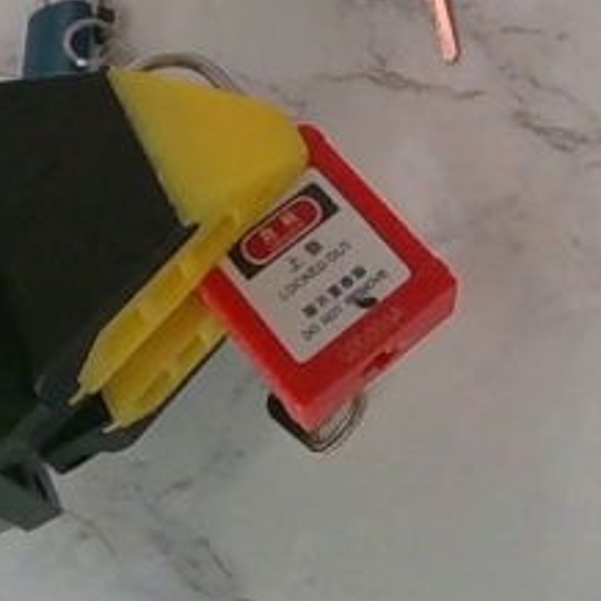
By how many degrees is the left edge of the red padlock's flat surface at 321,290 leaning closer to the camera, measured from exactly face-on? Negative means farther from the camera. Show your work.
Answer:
Normal (right, down, forward): x=-0.06, y=-0.30, z=-0.95
Result: -3
